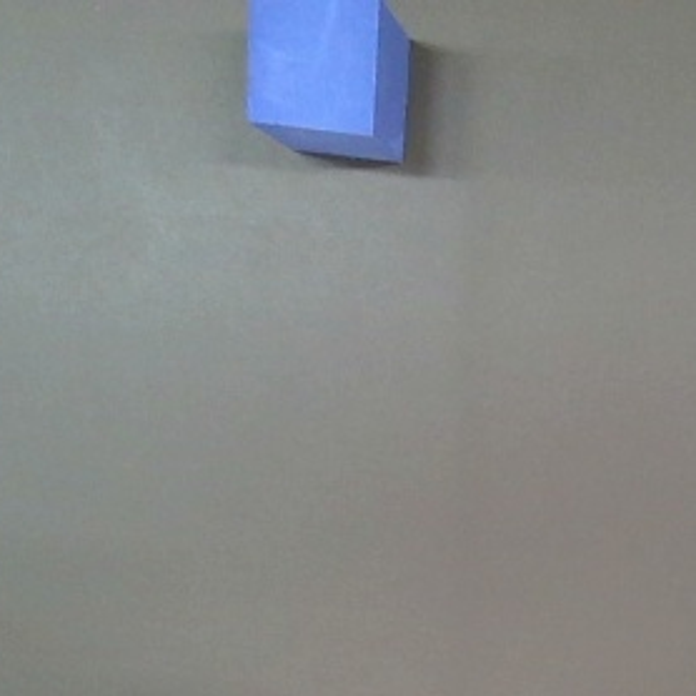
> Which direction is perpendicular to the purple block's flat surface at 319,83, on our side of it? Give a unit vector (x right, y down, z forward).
x=-0.28, y=-0.02, z=-0.96
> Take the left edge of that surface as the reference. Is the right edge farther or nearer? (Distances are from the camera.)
nearer
